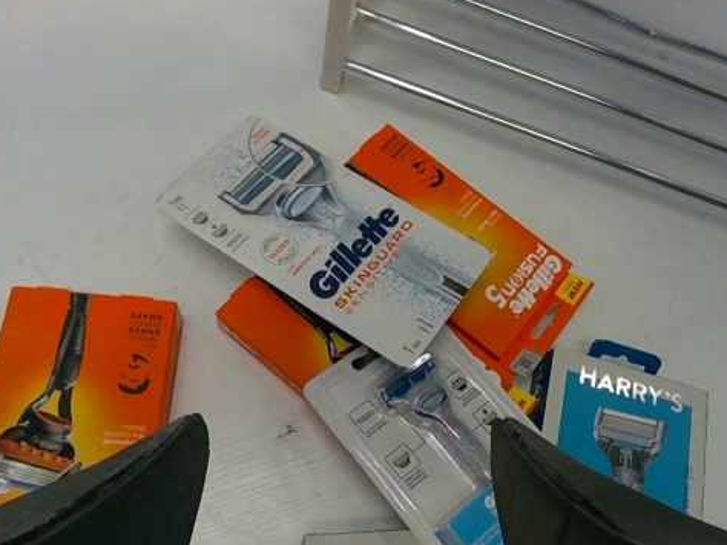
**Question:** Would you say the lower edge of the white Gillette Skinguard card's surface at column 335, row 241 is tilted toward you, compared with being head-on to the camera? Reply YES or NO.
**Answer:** YES

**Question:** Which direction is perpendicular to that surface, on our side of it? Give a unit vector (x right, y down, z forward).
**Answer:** x=0.06, y=-0.56, z=-0.83

